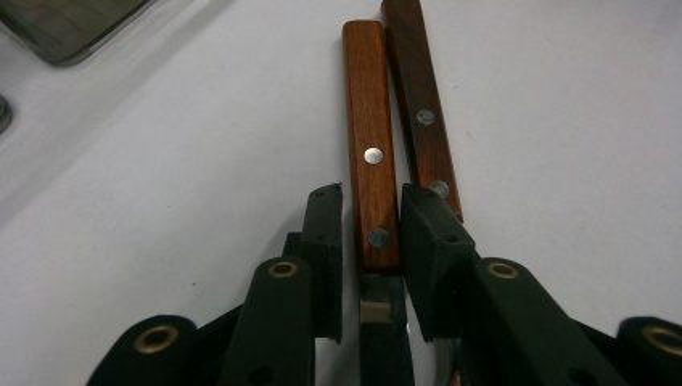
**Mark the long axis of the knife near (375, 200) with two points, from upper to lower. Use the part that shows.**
(361, 20) and (388, 385)

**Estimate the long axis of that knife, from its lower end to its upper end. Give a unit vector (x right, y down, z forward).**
x=-0.03, y=-0.92, z=0.38

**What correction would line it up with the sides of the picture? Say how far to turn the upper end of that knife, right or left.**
Turn it right by 4°.

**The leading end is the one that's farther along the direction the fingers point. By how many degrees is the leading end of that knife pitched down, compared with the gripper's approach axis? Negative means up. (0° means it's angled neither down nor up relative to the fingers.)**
-50

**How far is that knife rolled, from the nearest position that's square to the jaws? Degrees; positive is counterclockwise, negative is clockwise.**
2

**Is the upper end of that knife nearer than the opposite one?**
No.

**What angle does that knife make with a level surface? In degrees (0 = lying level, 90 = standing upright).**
0°.

